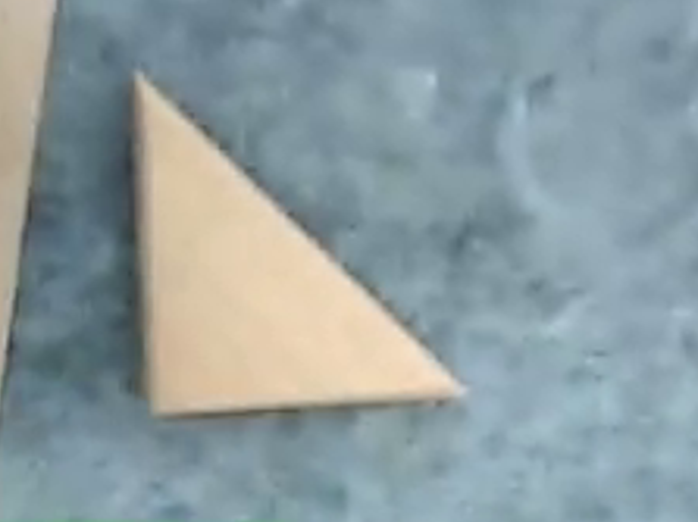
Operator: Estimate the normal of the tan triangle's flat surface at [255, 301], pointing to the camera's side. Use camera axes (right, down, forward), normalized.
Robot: (0.24, 0.02, -0.97)
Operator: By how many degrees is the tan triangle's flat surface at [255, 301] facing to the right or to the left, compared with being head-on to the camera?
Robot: 10 deg right
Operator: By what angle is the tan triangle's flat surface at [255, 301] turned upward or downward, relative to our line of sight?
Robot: 3 deg down
